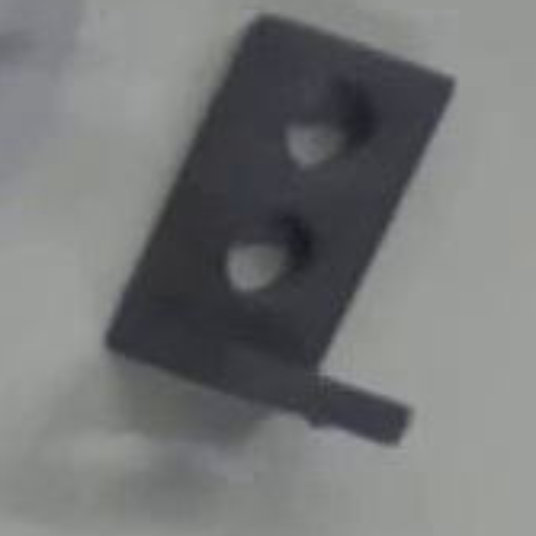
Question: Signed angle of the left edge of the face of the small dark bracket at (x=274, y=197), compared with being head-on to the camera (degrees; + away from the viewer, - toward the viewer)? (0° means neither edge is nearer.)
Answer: -22

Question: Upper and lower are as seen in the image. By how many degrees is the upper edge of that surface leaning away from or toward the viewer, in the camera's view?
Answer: Toward by 3 deg.

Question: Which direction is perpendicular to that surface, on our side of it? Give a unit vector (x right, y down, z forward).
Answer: [0.37, 0.08, -0.92]

